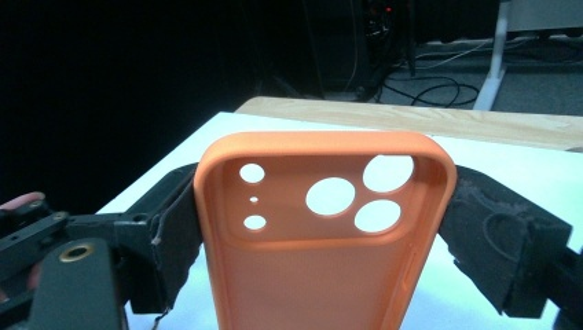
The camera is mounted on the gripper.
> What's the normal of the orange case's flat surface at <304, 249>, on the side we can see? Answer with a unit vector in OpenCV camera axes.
[0.03, 0.41, -0.91]
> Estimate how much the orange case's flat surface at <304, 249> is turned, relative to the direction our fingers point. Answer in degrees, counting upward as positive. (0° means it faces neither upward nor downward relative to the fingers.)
-6
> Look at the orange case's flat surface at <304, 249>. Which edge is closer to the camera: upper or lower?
Upper.
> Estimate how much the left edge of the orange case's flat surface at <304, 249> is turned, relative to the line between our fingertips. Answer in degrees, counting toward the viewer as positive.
1
